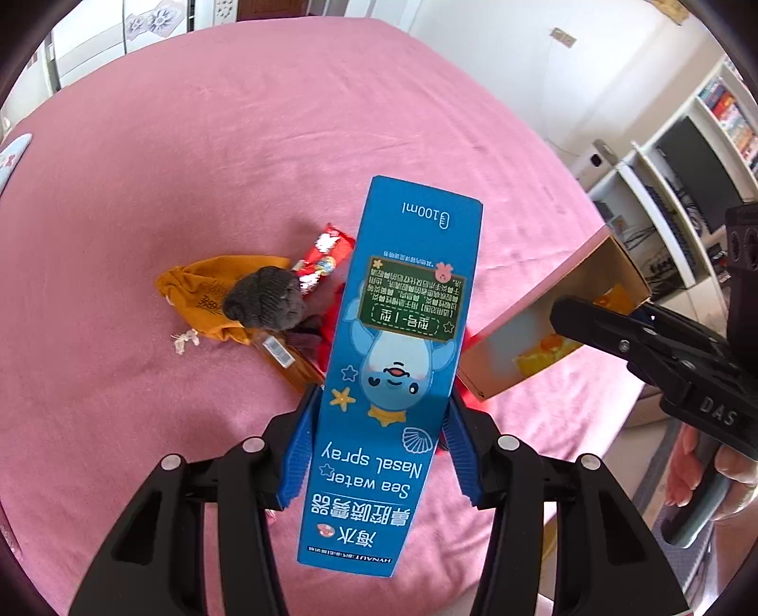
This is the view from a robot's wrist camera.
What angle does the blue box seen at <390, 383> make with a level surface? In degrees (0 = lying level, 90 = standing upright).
17 deg
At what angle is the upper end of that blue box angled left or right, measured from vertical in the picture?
right by 12 deg
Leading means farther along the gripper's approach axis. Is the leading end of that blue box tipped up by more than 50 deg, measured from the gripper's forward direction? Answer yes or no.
yes
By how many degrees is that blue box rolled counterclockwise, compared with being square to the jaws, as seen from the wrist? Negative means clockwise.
-13
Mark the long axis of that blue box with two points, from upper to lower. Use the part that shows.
<430, 185> and <343, 575>
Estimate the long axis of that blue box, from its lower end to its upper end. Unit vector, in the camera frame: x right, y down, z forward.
x=0.21, y=-0.97, z=0.12
